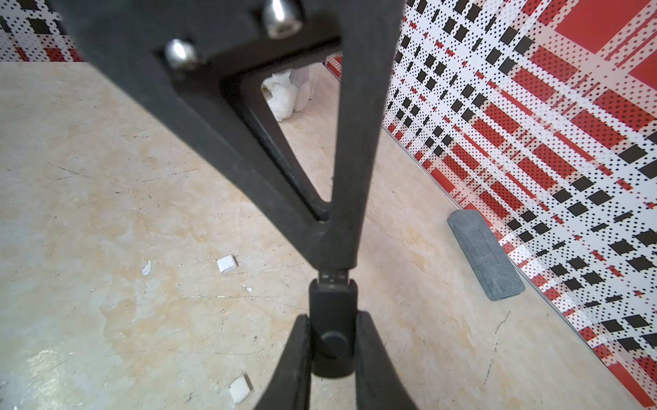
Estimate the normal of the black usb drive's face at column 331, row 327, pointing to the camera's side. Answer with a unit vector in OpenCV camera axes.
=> [-0.01, 0.22, -0.98]
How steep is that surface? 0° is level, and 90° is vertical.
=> 52 degrees.
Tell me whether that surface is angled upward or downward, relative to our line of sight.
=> Downward.
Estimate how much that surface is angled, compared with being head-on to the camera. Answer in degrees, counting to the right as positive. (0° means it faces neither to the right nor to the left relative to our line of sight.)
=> 0
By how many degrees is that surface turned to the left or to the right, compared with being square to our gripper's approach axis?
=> 1 degree to the right.
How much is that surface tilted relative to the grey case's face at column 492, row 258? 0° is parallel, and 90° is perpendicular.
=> 50 degrees.
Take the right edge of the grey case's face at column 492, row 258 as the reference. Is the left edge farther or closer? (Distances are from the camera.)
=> Closer.
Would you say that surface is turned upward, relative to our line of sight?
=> Yes.
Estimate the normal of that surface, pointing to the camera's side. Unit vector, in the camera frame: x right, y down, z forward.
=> [0.21, -0.57, -0.79]
